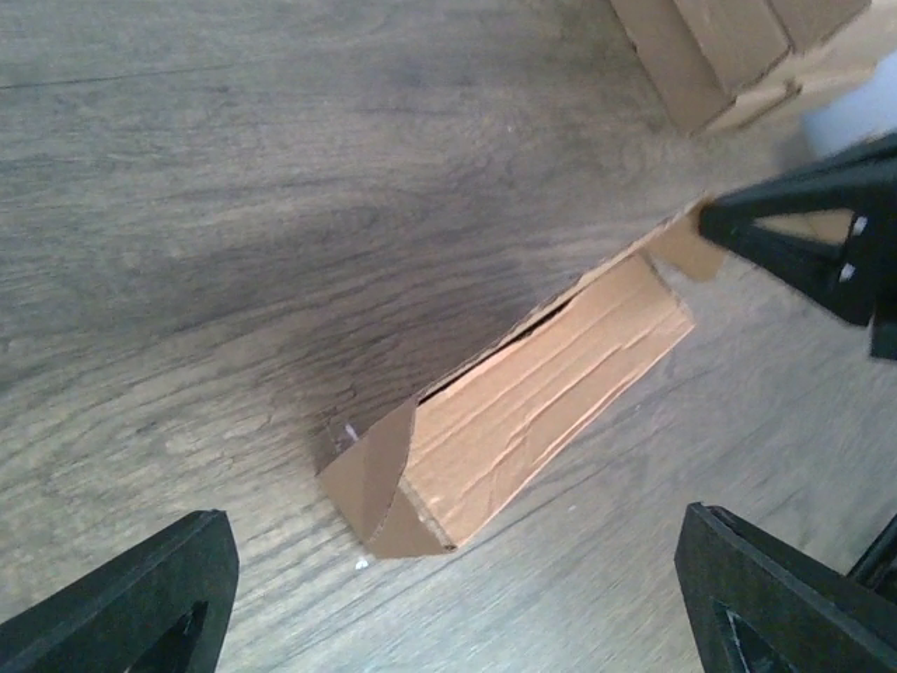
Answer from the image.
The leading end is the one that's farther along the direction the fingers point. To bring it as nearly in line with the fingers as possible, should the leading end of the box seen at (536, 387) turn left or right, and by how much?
Turn it 48° left.
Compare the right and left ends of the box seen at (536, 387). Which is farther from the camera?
Right.
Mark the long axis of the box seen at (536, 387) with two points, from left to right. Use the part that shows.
(360, 538) and (719, 228)
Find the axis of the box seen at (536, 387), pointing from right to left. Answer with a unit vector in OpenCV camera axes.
(-0.72, 0.52, -0.46)
